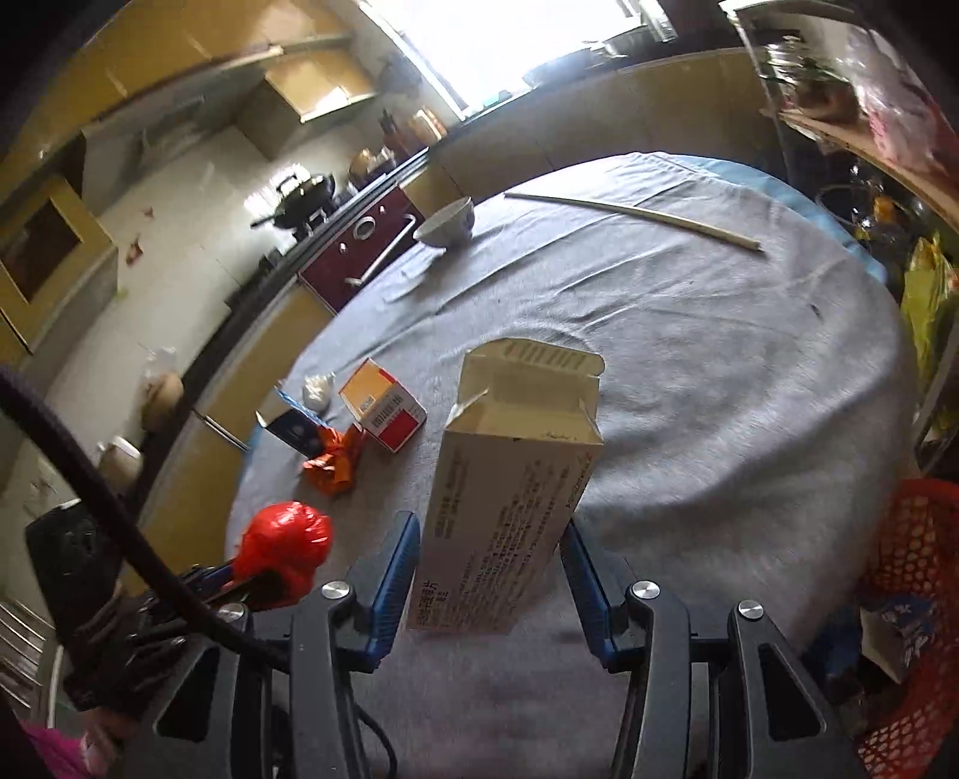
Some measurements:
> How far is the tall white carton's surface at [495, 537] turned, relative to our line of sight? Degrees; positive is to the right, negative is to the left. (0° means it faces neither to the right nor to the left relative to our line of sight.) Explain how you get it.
Normal (right, down, forward): (0.03, 0.35, -0.94)
Result: 5
